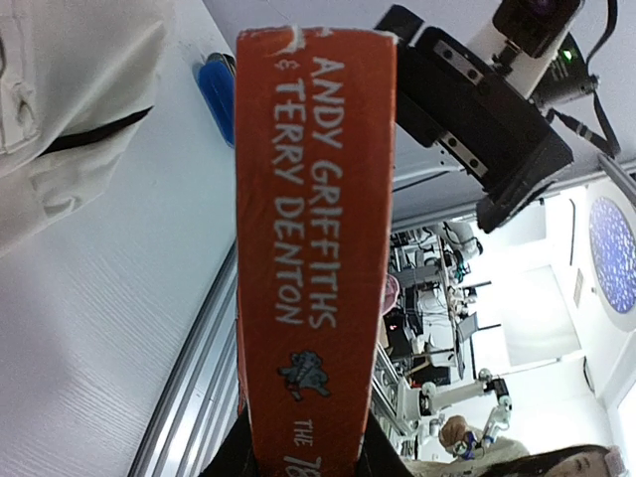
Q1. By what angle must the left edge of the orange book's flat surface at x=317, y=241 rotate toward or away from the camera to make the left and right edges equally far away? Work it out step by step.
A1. Normal (right, down, forward): [-0.04, 0.26, -0.97]
Result: turn it toward the camera by 3°

